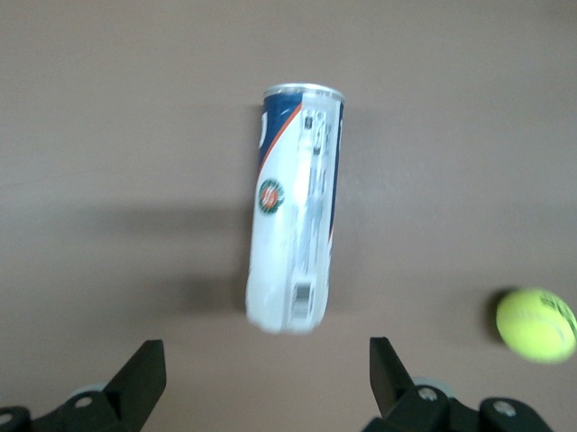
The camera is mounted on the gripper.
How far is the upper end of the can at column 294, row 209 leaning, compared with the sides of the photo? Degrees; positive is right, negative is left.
5

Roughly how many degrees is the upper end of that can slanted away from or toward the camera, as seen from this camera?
0 degrees.

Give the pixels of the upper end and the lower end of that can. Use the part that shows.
column 305, row 83 and column 282, row 333

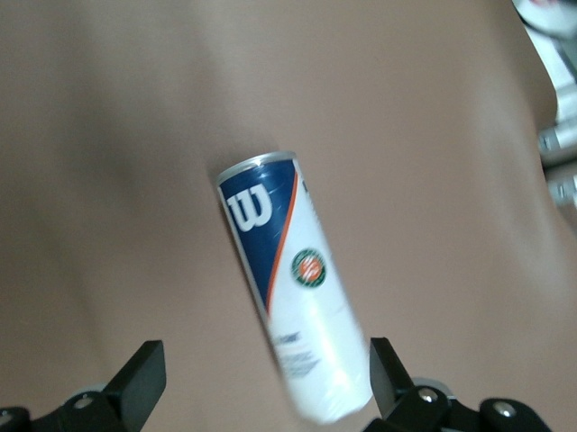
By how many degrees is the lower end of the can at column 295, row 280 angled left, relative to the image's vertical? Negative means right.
-20

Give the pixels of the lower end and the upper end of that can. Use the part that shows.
column 344, row 417 and column 251, row 158

